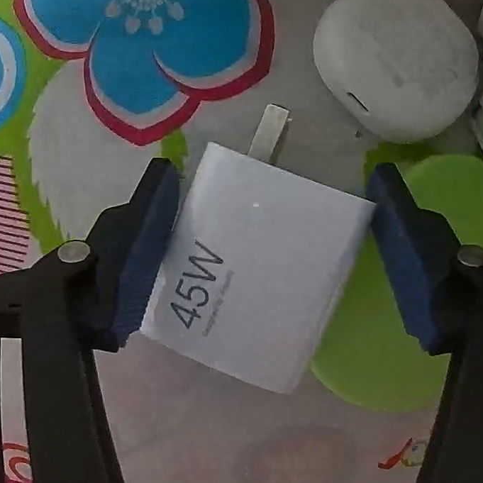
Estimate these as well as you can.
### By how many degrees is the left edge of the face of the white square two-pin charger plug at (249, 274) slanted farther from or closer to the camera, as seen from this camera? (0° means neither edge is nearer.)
farther by 4 degrees

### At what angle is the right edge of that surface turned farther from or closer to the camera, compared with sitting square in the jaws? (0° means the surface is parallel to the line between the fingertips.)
closer by 2 degrees

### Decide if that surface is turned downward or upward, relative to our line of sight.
down

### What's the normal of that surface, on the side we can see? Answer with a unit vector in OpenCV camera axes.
x=-0.09, y=0.12, z=-0.99

